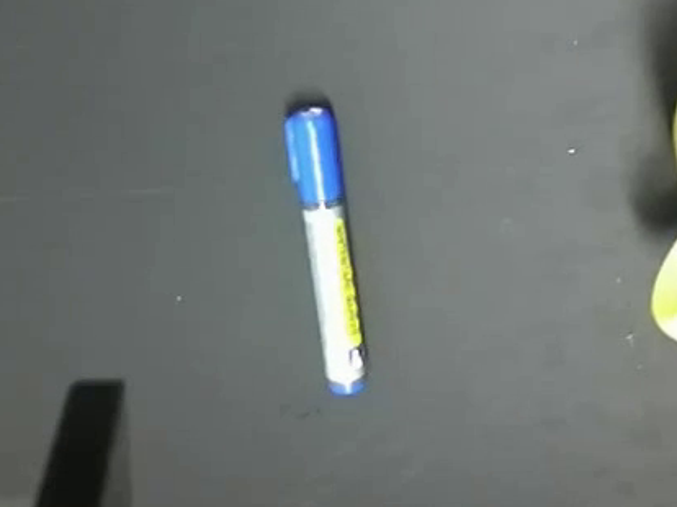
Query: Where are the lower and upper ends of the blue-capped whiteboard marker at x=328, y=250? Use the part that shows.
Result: x=349, y=394 and x=307, y=105
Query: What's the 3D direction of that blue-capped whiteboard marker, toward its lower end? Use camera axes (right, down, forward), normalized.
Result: [0.13, 0.89, 0.44]
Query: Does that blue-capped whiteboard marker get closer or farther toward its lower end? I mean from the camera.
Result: Farther.
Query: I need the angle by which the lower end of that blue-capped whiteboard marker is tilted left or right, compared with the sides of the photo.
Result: Right by 8 deg.
